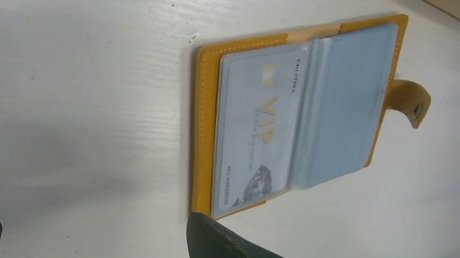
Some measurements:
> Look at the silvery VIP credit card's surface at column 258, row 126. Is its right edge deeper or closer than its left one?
Deeper.
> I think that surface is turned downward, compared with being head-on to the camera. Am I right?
Yes.
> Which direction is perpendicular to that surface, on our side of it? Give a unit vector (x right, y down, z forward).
(0.66, 0.28, -0.69)
